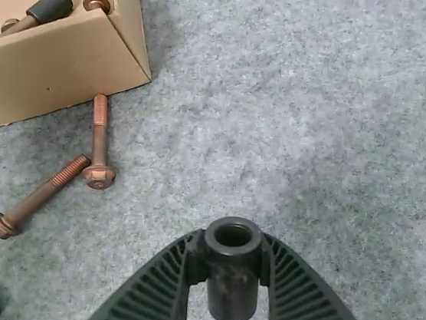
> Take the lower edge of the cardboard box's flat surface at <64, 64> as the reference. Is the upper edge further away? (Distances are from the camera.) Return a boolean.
False
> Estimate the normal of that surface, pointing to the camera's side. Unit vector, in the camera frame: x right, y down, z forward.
(0.17, 0.88, -0.44)
